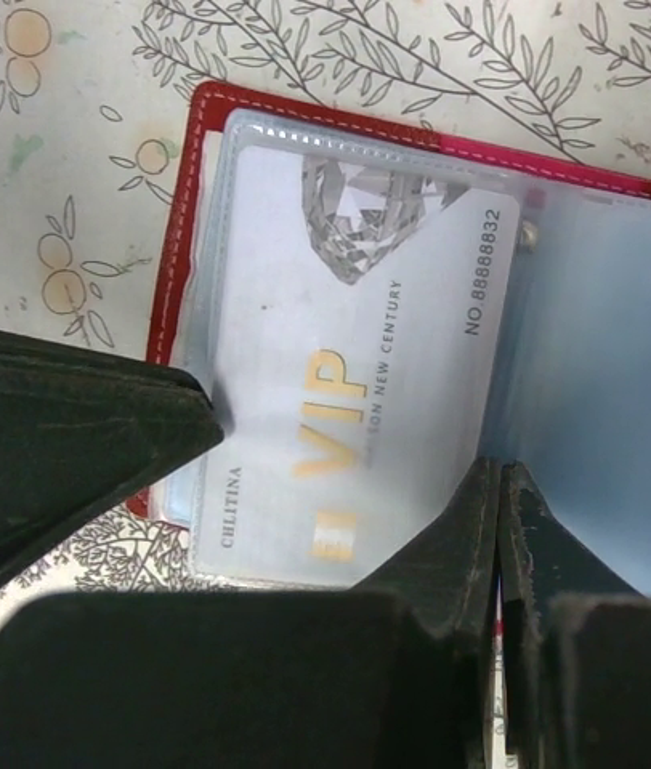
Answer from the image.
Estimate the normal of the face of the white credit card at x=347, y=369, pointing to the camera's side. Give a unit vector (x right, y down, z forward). (-0.33, 0.18, -0.93)
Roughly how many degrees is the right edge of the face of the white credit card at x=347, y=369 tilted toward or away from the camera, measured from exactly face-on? toward by 18°
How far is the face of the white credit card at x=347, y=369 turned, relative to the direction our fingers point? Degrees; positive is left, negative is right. 6
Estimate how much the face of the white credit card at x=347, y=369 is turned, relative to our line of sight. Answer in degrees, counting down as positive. 9
